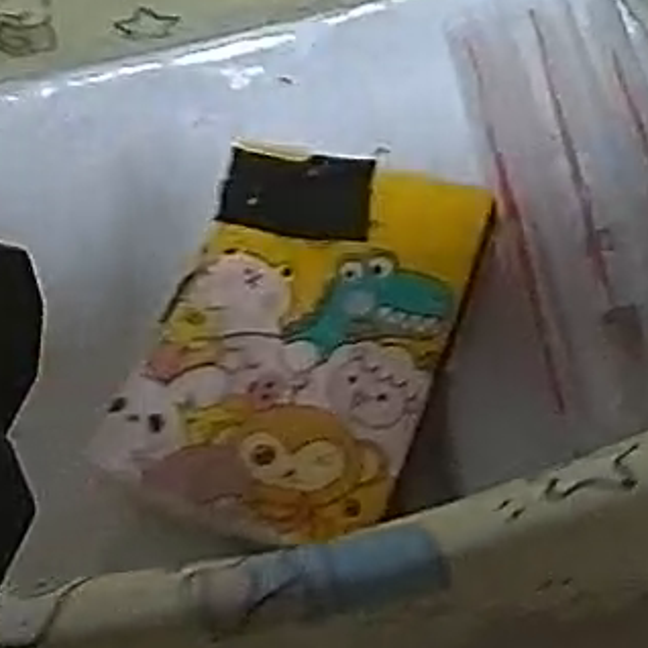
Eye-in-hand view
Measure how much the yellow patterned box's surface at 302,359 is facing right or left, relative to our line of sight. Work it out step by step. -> Normal (right, down, forward): x=-0.18, y=-0.39, z=-0.91
Result: 12° left
